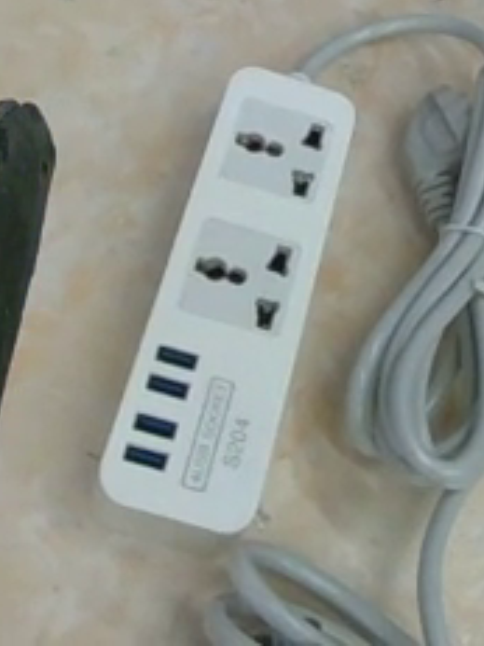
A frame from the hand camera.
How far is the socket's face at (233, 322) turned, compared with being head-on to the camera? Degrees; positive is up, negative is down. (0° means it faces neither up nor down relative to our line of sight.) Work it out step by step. Normal (right, down, forward): [0.15, -0.35, -0.93]
Result: 20
